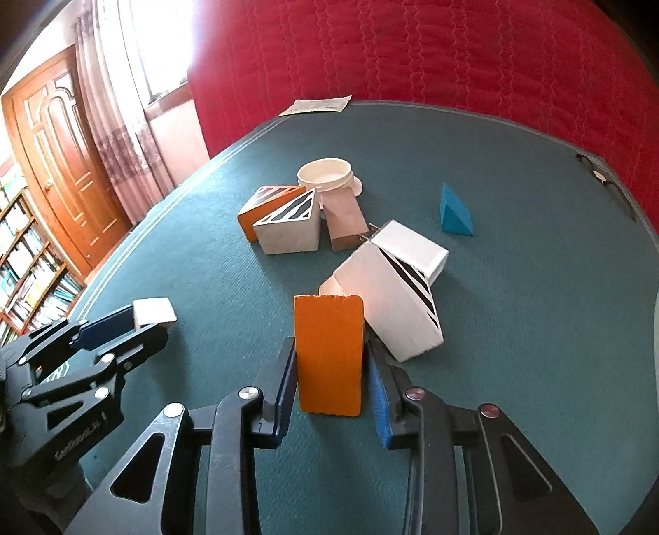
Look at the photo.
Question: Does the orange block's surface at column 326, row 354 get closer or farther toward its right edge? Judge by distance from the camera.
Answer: closer

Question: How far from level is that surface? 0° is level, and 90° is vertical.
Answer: 44°

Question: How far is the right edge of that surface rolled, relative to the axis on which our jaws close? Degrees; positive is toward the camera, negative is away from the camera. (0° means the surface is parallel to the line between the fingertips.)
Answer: 8

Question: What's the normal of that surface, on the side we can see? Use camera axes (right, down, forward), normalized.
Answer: (-0.13, 0.06, -0.99)

